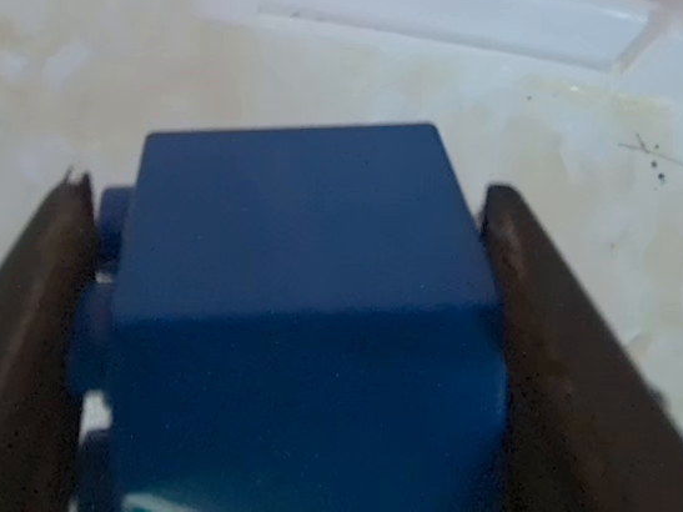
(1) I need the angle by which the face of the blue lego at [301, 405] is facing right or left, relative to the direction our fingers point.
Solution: right by 2 degrees
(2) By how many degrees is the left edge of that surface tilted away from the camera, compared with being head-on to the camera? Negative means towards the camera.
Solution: -5
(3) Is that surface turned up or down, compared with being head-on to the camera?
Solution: down
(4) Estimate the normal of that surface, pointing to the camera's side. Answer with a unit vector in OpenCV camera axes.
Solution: x=0.11, y=0.52, z=-0.85
